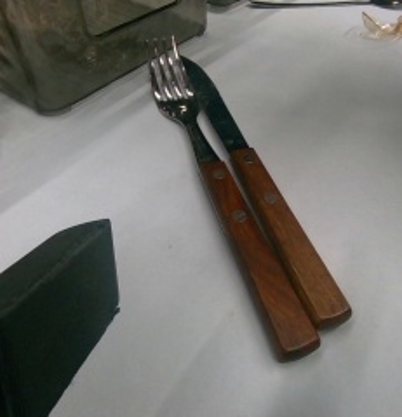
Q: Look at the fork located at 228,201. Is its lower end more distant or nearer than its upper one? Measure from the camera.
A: Nearer
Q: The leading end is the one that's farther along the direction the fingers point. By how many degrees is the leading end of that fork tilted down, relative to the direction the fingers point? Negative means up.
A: -32
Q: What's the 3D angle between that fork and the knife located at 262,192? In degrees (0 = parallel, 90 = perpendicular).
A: 0 degrees
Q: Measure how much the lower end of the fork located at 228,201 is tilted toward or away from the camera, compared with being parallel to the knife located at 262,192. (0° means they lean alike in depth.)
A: 0 degrees
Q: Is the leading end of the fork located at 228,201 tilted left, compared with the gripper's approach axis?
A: Yes
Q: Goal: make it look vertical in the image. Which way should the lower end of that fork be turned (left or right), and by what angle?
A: Turn it left by 26 degrees
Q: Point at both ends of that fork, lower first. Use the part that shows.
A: 303,355 and 151,41
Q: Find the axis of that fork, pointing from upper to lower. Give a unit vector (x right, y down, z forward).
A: x=0.28, y=0.70, z=-0.66
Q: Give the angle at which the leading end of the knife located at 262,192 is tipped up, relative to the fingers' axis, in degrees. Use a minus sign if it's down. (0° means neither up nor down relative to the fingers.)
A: 32
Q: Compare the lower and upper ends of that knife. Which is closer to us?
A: Lower
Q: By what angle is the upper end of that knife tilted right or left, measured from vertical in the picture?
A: Left by 30 degrees
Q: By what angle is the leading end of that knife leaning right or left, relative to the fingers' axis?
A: Left by 25 degrees
